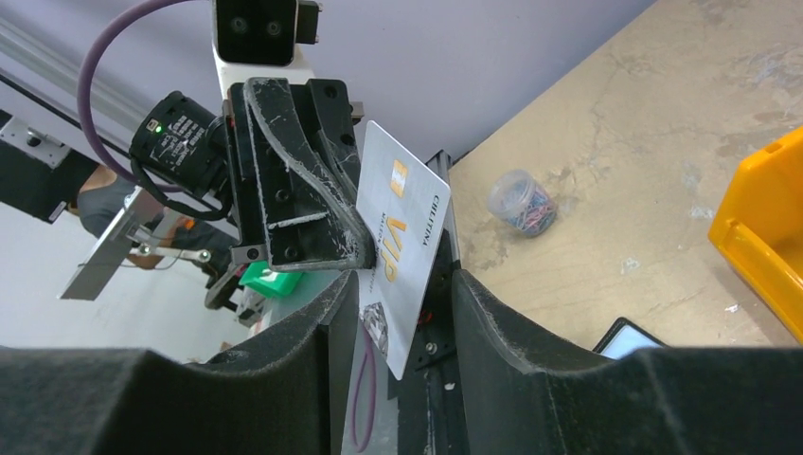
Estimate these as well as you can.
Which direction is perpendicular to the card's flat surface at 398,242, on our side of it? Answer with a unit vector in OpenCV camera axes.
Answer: [-0.85, 0.14, -0.50]
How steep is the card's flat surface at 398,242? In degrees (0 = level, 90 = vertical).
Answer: 39°.
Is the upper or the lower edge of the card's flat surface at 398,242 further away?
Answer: Lower.
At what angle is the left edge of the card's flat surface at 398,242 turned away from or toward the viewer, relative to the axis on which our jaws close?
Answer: Away by 58°.
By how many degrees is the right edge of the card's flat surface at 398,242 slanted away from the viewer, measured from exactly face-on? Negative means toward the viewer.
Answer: -60
